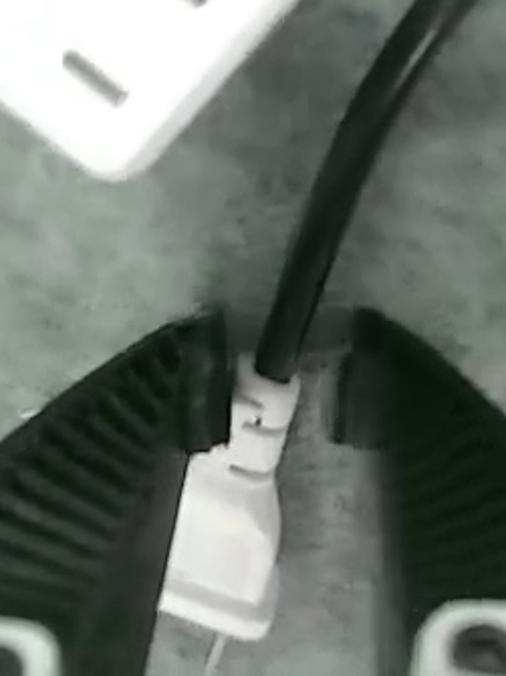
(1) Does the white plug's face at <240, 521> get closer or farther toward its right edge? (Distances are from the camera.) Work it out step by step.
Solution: Normal (right, down, forward): x=-0.12, y=0.51, z=-0.85
Result: closer
